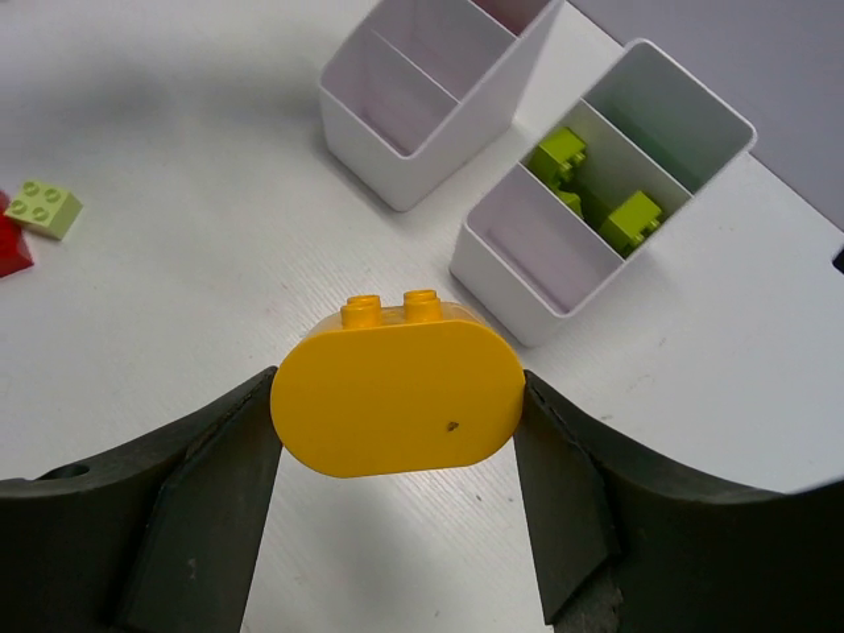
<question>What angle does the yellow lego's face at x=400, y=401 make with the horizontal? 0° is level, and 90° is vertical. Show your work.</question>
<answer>Normal (right, down, forward): (0.05, 0.17, -0.98)
Up: (0.11, -0.34, -0.93)
Result: 30°</answer>
